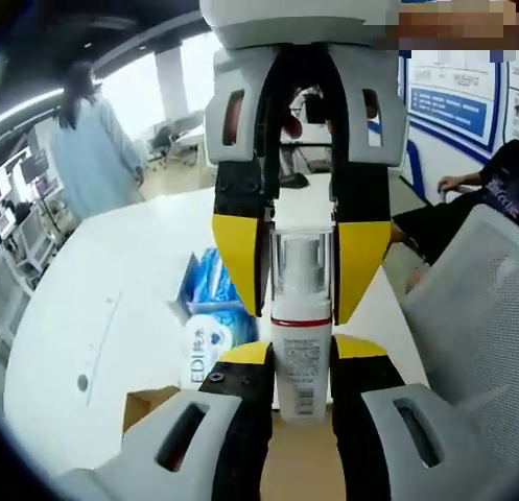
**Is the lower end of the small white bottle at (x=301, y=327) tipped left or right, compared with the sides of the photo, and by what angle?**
0°

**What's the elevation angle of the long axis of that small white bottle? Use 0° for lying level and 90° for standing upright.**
52°

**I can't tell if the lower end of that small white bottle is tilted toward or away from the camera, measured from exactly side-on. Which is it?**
away from the camera

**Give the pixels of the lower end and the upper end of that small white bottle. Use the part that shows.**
(x=300, y=422) and (x=301, y=231)

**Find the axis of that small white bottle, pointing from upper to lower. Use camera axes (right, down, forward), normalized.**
[0.01, 1.00, 0.08]

